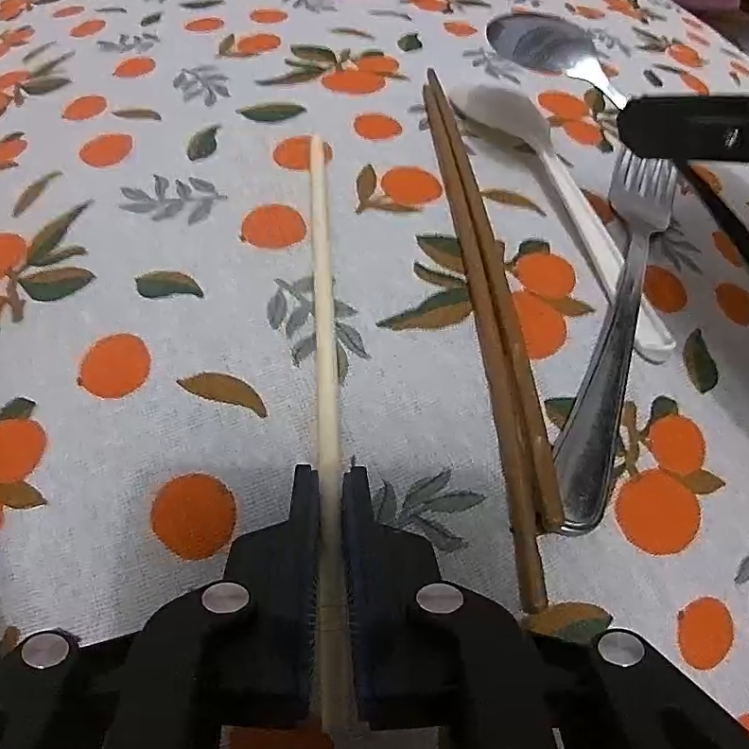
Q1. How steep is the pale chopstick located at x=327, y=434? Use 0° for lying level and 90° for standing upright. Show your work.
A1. Ends: upper x=318, y=135; lower x=337, y=731
Axis, lower to upper (right, down, forward): x=-0.07, y=-0.85, z=0.52
Up: x=0.09, y=-0.52, z=-0.85
Result: 0 degrees

